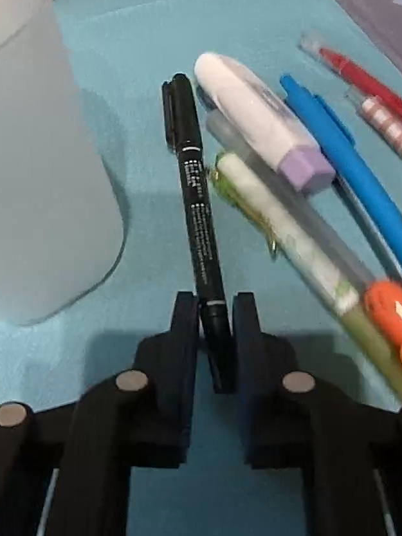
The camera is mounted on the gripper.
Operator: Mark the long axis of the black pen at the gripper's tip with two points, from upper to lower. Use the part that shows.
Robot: (174, 74) and (229, 393)
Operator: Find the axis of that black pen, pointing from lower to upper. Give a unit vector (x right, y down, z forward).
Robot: [-0.16, -0.93, 0.34]
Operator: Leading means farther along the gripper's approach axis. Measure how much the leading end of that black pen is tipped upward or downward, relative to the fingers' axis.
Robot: 46 deg up
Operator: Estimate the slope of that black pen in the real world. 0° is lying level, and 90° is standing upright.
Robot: 3 deg
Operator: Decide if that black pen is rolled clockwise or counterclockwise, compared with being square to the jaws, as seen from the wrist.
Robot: CCW
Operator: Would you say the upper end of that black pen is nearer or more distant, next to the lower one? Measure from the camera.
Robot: more distant
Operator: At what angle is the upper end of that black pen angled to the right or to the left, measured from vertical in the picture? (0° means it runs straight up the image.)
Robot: 10 deg left
